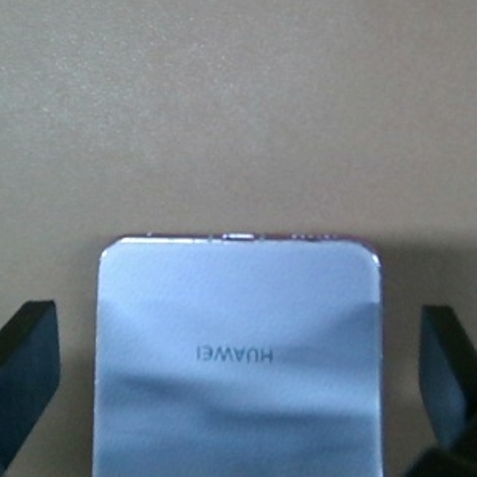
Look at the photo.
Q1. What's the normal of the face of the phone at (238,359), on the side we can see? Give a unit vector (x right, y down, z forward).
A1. [-0.10, 0.10, -0.99]

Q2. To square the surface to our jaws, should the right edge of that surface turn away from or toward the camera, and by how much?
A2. turn it away from the camera by 2°

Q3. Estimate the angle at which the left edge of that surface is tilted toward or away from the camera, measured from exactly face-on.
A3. away from the camera by 6°

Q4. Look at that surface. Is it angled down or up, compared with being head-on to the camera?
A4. down

